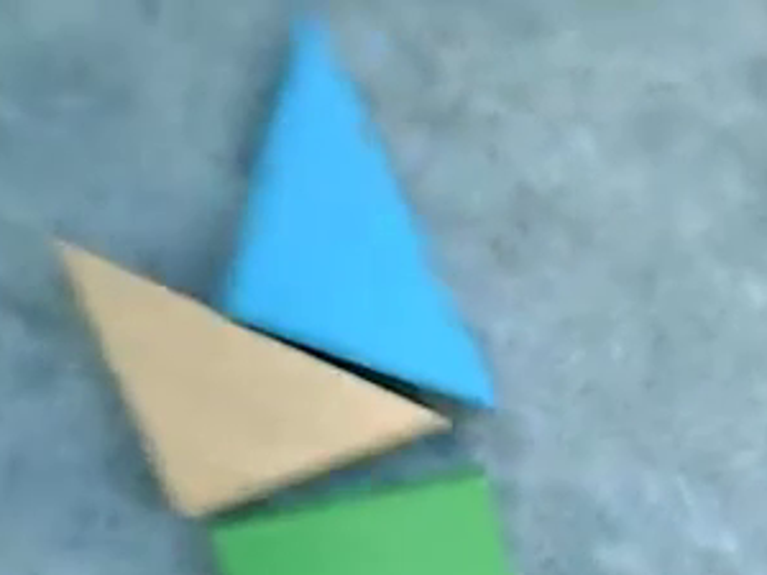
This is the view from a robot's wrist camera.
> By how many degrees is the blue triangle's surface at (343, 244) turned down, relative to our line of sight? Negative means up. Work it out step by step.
Normal (right, down, forward): x=0.02, y=-0.02, z=-1.00
Result: -3
